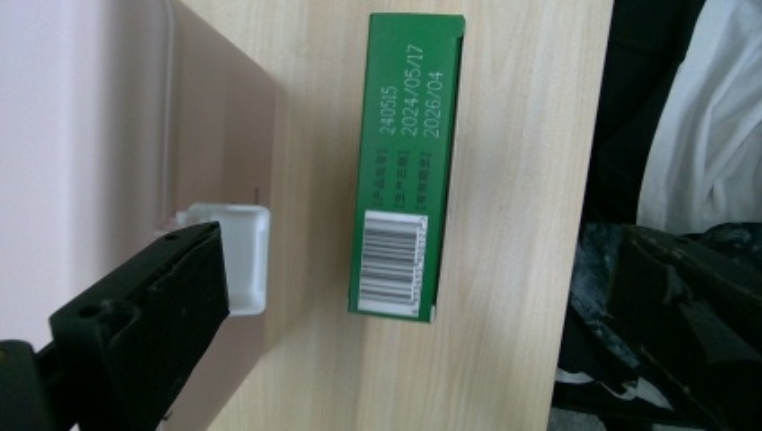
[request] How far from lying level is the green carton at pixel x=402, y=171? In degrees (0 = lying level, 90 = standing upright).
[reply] 1 degree
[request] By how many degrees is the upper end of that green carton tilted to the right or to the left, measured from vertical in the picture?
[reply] 5 degrees to the right
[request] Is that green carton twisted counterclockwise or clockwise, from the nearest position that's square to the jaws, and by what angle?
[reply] 5 degrees clockwise
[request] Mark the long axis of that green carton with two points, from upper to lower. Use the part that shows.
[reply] x=417, y=11 and x=388, y=317
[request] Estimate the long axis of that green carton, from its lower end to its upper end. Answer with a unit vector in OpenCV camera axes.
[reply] [0.09, -0.99, -0.12]
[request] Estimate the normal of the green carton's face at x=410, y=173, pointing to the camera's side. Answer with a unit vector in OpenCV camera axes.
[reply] [-0.14, 0.11, -0.98]
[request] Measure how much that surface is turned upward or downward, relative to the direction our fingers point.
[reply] 11 degrees upward
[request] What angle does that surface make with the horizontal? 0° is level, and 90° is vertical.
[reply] 5 degrees
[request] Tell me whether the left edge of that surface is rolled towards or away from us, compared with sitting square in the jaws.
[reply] away from us
